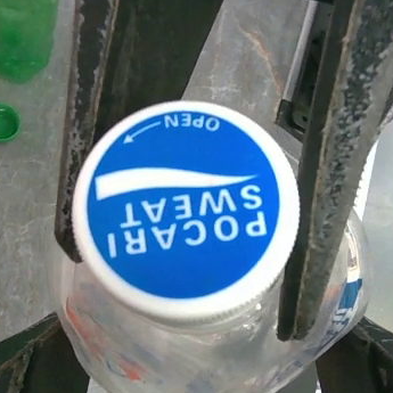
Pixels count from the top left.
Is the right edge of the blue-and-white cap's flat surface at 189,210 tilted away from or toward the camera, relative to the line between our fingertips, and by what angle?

3° toward

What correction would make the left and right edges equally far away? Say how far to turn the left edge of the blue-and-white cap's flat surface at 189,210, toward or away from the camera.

Turn it 6° toward the camera

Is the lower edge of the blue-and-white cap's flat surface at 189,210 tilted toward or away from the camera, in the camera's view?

Toward

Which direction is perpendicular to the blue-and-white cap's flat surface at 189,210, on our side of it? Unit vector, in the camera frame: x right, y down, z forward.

(-0.09, -0.35, -0.93)

